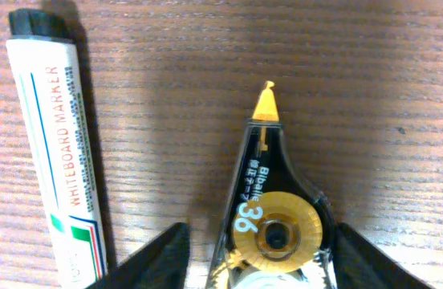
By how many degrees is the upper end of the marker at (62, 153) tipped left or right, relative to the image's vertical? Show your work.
Ends: upper (36, 9); lower (87, 286)
Result: 10° left
